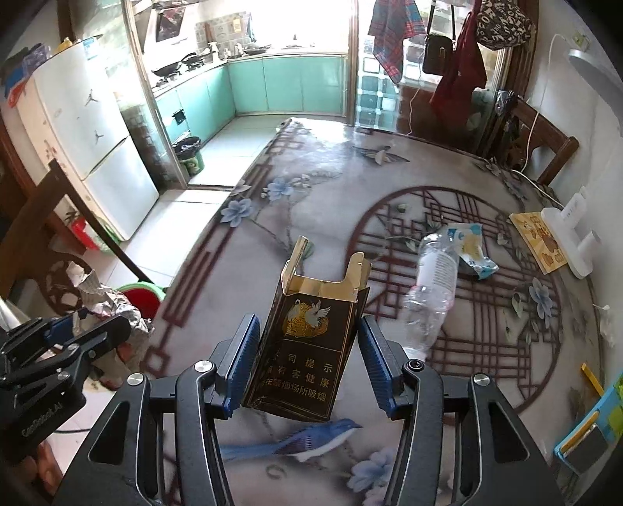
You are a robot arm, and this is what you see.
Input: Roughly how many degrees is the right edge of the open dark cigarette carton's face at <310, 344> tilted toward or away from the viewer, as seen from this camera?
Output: Toward the viewer by 8 deg
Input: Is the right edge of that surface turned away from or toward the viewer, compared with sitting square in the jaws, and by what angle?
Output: Toward the viewer by 9 deg
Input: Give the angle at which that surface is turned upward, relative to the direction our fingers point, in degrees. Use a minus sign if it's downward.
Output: 32
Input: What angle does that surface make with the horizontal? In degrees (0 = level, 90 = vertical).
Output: 19 deg
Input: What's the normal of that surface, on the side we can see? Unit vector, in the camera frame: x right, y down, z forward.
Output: [-0.13, -0.30, -0.94]
